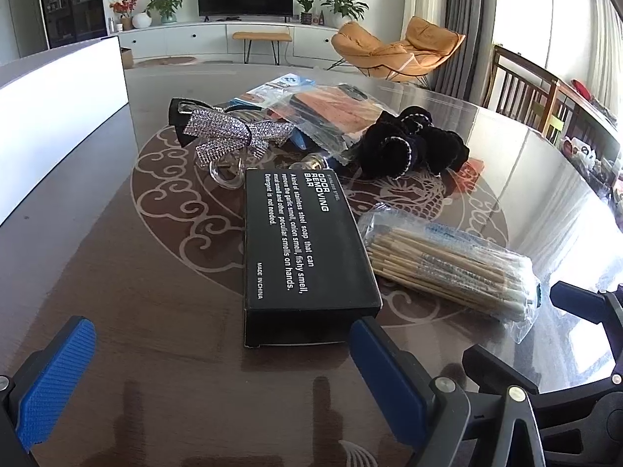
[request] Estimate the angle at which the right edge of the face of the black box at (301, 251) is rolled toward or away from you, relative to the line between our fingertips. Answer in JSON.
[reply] {"direction": "toward", "degrees": 4}
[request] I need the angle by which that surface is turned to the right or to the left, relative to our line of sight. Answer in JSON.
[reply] {"direction": "right", "degrees": 11}
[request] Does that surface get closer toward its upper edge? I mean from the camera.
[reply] no
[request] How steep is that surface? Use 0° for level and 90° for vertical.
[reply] 1°
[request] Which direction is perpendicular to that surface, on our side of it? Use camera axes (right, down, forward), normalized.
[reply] (0.16, -0.72, -0.68)
